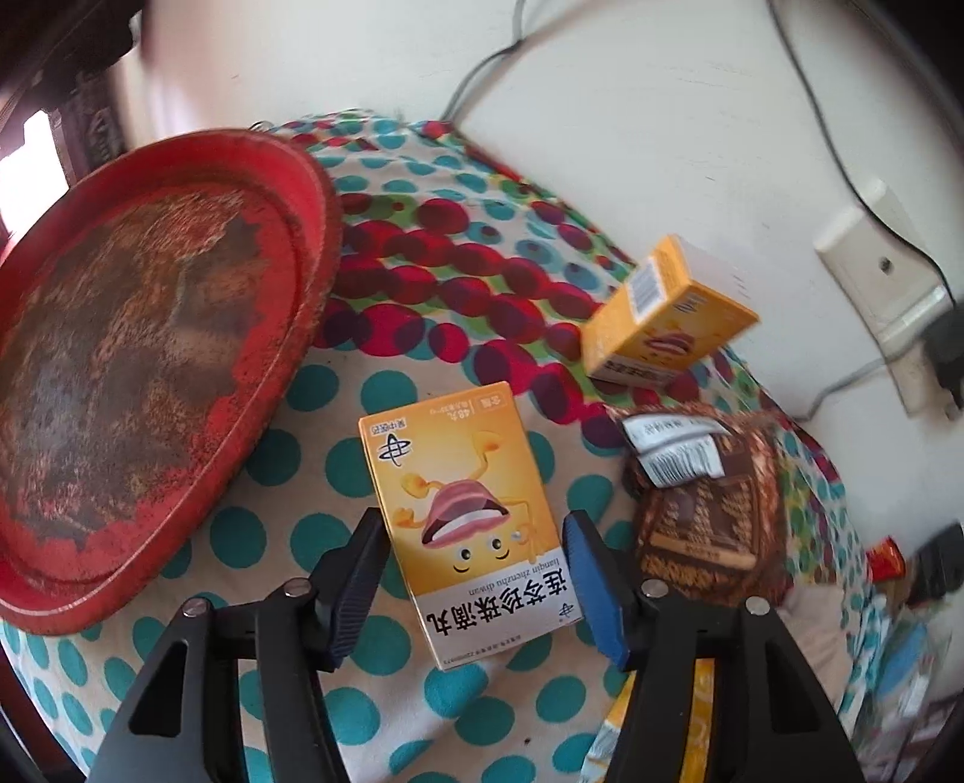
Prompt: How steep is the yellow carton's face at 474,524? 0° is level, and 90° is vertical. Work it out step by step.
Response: Normal (right, down, forward): x=0.14, y=-0.32, z=-0.94
Up: x=0.27, y=-0.44, z=-0.86
Result: 11 deg

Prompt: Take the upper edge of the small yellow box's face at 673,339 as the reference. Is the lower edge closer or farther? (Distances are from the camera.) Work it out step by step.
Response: Normal (right, down, forward): x=-0.05, y=0.91, z=-0.42
Result: farther

